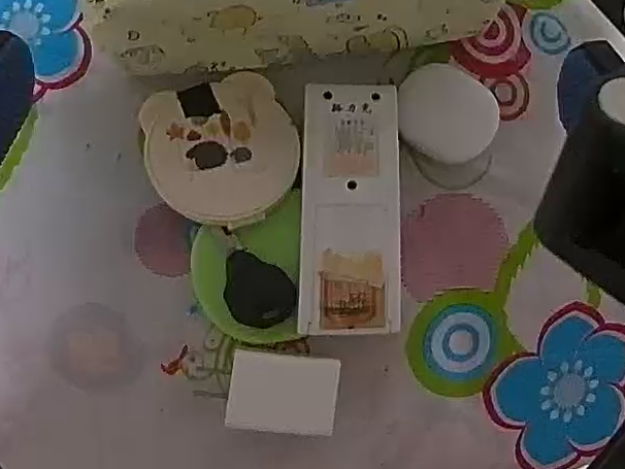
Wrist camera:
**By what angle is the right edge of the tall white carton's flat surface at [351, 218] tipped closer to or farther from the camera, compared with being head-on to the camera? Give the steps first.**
Normal (right, down, forward): (0.06, -0.11, -0.99)
Result: farther by 7 degrees

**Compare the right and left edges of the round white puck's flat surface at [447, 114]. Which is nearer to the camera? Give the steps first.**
Normal (right, down, forward): (0.08, -0.04, -1.00)
Result: left

